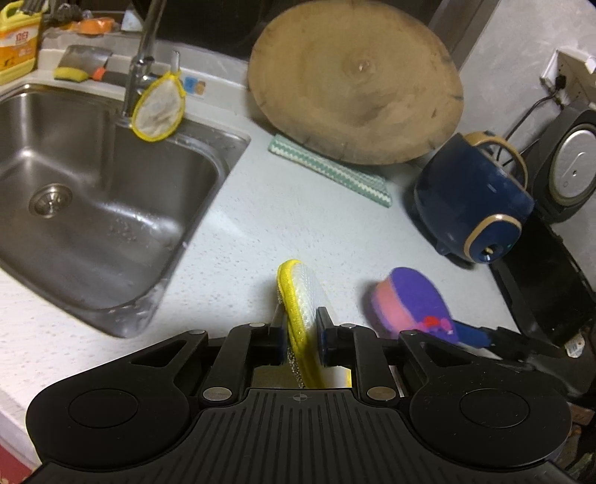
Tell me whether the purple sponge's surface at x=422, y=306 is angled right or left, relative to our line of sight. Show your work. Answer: Normal (right, down, forward): [0.37, -0.66, -0.65]
Result: Right.
